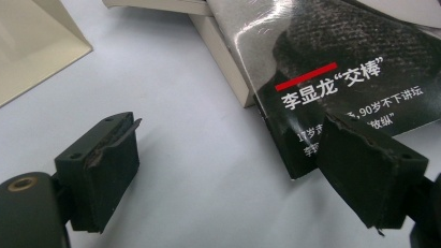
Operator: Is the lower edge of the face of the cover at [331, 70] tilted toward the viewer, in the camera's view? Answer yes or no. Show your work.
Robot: Normal (right, down, forward): x=-0.01, y=-0.23, z=-0.97
Result: Yes
